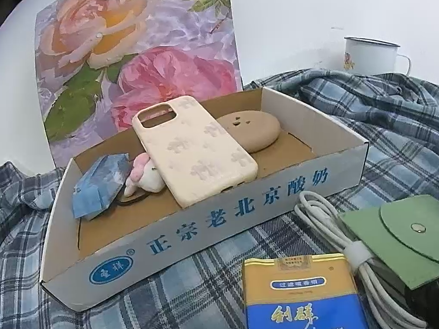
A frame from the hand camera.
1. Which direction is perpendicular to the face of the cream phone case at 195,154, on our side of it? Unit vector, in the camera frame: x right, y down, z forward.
x=0.00, y=-0.70, z=-0.71
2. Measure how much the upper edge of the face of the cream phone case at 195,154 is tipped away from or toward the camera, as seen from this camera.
away from the camera by 47°
